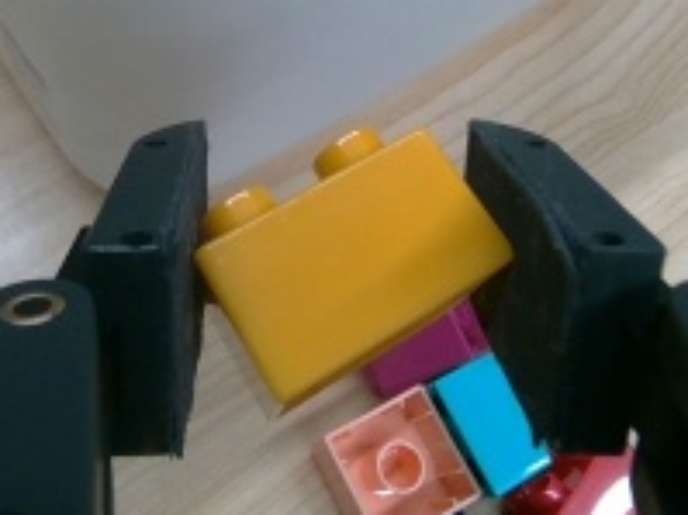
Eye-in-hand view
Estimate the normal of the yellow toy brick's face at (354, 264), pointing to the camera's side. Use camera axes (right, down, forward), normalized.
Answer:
[0.16, -0.26, -0.95]
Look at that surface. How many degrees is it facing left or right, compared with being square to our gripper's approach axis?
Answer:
4° right
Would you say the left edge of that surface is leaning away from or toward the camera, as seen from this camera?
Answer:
Toward
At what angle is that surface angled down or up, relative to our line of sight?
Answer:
14° up
